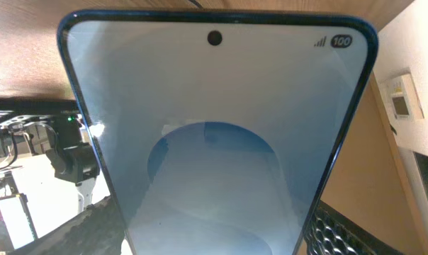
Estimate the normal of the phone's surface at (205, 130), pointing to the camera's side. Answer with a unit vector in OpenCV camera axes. [-0.05, 0.51, -0.86]
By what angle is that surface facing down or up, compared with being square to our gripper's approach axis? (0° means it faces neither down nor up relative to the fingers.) 5 degrees down
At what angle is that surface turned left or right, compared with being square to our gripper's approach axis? 2 degrees left
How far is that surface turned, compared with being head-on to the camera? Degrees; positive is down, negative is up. 32
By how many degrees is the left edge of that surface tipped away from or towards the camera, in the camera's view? 6 degrees away from the camera
